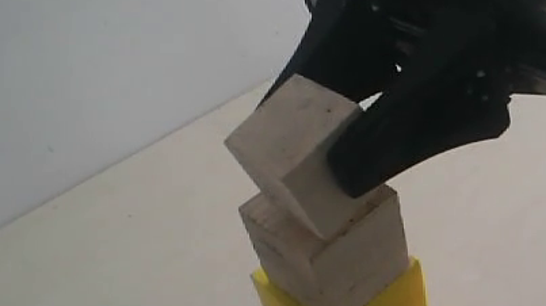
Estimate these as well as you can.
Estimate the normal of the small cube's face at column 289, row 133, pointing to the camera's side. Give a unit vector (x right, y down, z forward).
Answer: x=-0.55, y=-0.56, z=-0.62
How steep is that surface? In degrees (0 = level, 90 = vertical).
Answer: 22 degrees.
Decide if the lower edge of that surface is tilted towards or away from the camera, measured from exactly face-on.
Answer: Towards.
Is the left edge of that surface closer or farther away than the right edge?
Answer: Farther away.
